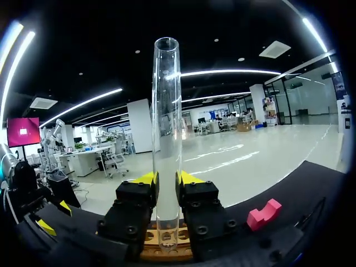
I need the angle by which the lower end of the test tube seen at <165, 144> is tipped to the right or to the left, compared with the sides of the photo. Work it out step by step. Ends: lower <168, 250>; upper <166, 37>
Result: 0°.
